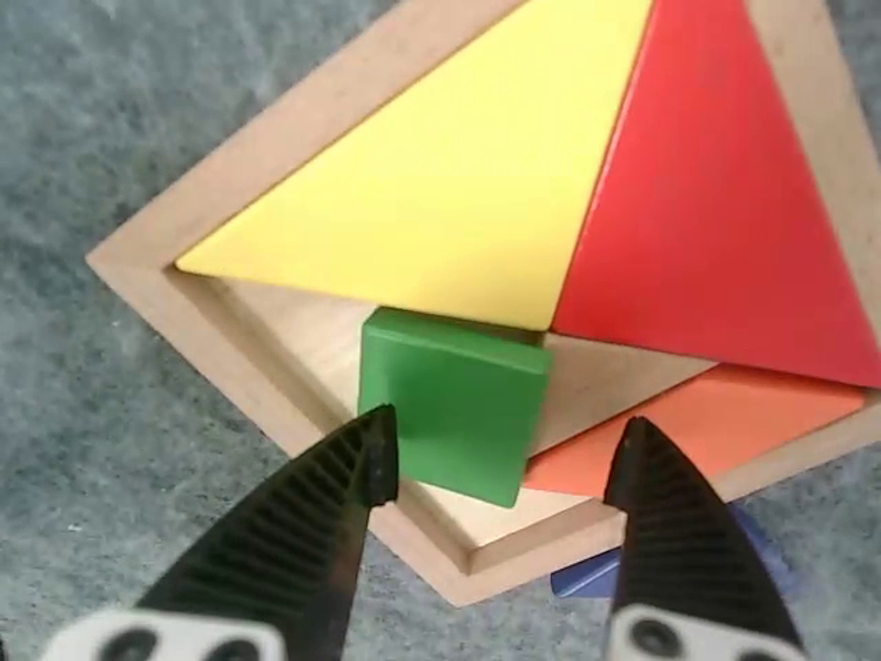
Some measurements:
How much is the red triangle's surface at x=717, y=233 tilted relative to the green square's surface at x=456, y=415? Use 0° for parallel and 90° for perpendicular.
7 degrees
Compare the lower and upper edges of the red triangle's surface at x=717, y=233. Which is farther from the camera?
lower
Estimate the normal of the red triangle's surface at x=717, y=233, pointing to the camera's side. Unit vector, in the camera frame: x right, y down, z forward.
x=-0.08, y=0.51, z=-0.85
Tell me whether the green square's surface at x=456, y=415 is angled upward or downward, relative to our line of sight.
down
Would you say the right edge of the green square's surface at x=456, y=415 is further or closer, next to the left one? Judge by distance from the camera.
closer
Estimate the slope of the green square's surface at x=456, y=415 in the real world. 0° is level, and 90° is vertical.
9 degrees
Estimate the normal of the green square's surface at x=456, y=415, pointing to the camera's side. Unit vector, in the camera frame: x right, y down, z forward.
x=-0.20, y=0.51, z=-0.84
